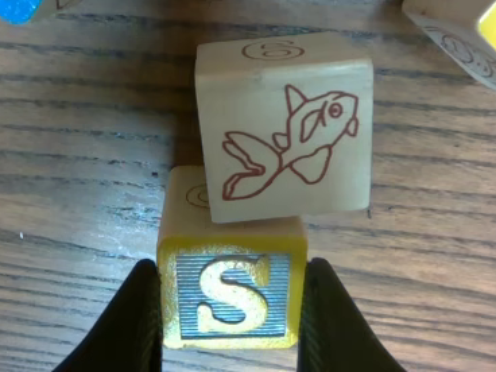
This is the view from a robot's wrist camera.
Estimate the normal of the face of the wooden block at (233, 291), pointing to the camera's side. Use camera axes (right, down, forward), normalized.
(0.06, 0.44, -0.90)
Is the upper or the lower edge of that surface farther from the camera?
Lower
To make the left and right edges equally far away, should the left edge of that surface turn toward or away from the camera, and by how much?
Turn it 2 degrees away from the camera
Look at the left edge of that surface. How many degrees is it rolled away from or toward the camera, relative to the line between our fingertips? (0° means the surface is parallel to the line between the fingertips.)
1 degree toward
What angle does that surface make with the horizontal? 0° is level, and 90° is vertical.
3 degrees
